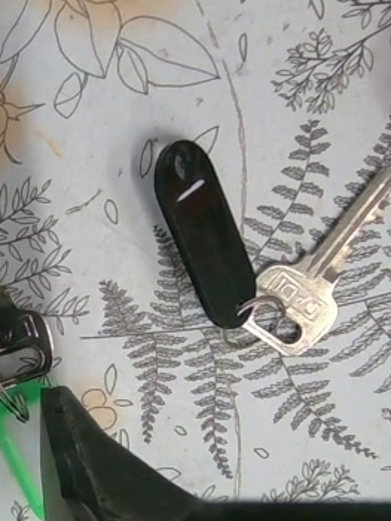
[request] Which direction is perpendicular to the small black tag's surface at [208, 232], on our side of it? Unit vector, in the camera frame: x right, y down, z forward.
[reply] [0.71, -0.07, -0.70]
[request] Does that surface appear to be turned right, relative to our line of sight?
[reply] yes
